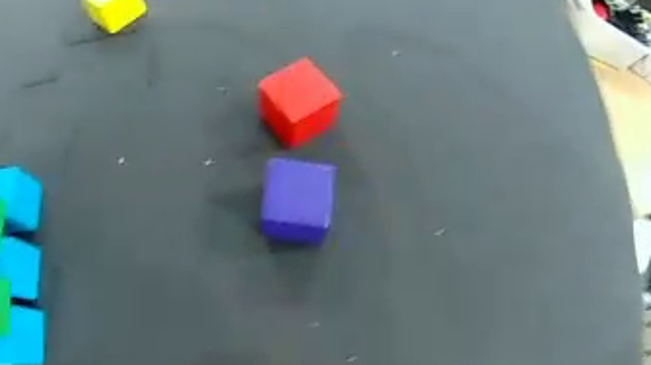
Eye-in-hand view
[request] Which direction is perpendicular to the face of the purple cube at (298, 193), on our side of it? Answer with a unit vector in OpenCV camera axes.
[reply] (0.10, -0.40, -0.91)
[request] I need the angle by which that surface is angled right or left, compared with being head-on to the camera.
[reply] Right by 2 degrees
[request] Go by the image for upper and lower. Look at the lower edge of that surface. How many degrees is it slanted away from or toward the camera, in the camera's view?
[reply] Toward by 22 degrees
